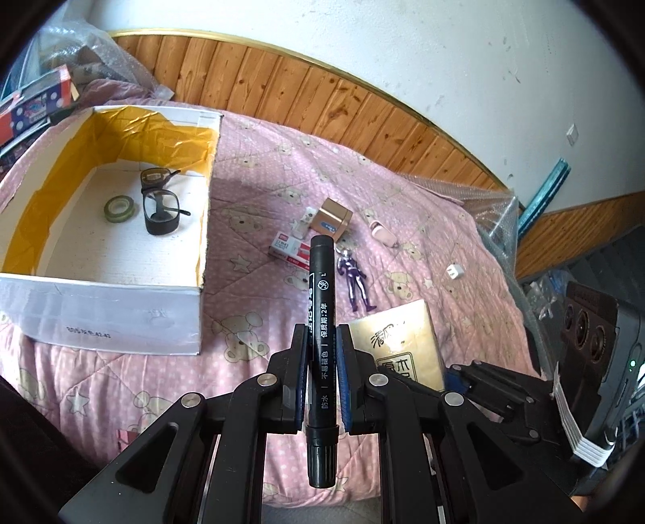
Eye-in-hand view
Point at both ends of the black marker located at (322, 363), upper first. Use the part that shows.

(322, 234) and (322, 488)

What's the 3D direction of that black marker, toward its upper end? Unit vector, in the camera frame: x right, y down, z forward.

(-0.01, -0.89, 0.45)

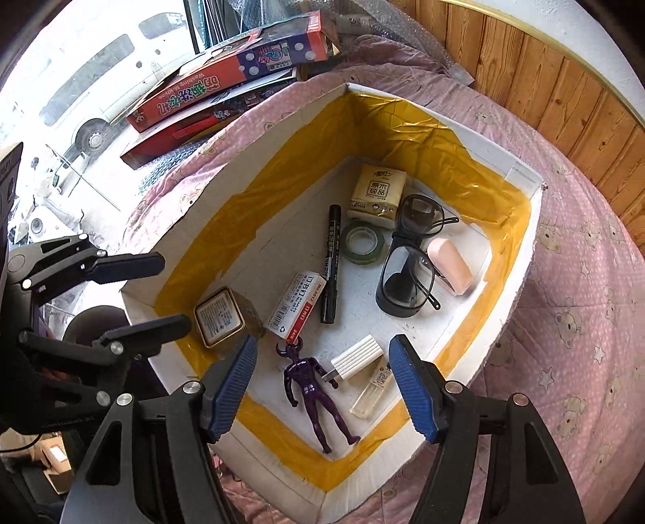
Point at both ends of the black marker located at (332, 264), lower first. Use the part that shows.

(327, 324) and (336, 204)

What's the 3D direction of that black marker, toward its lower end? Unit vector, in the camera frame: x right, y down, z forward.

(-0.09, 0.92, -0.38)

